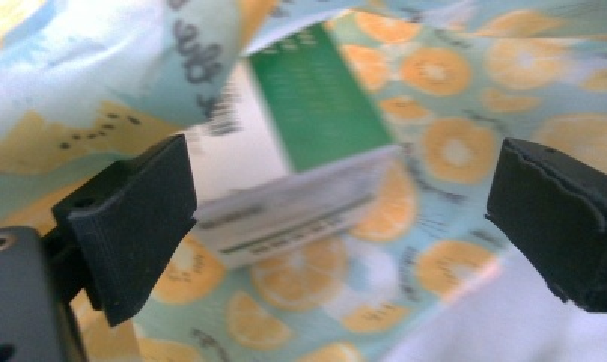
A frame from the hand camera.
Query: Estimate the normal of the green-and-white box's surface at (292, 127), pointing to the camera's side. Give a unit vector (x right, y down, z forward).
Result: [0.02, -0.43, -0.90]
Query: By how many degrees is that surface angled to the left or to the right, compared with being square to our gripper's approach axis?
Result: 5 degrees right
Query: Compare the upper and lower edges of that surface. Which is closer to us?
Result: Lower
